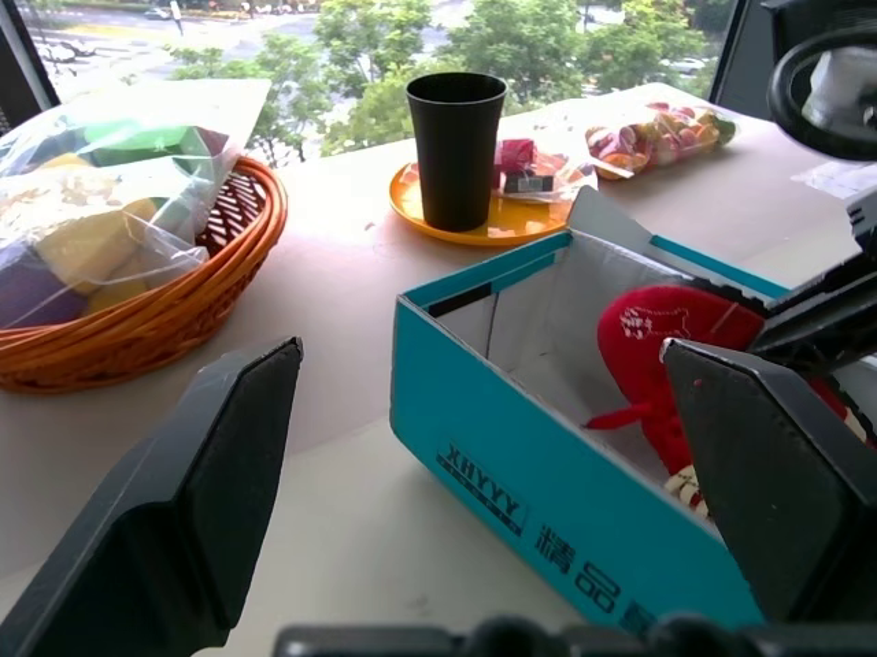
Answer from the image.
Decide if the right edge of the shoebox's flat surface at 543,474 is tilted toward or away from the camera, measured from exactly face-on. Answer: Toward the camera.
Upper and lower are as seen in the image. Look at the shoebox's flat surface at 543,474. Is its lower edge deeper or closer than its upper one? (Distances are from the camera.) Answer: Deeper.
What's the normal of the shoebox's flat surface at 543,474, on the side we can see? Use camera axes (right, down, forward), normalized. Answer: [-0.72, 0.34, -0.60]
